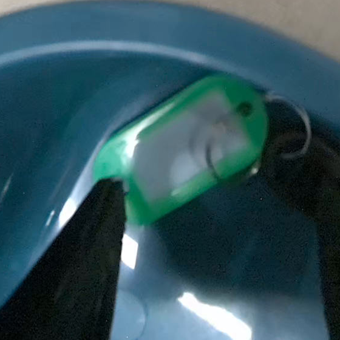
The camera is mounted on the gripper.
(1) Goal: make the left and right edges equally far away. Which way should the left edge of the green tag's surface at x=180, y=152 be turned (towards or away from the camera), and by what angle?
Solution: turn it towards the camera by 10 deg
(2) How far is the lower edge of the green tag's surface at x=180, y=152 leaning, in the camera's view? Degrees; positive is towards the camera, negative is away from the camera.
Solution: -16
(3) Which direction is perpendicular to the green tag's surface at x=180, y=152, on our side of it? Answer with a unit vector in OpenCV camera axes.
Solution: (-0.19, 0.30, -0.94)
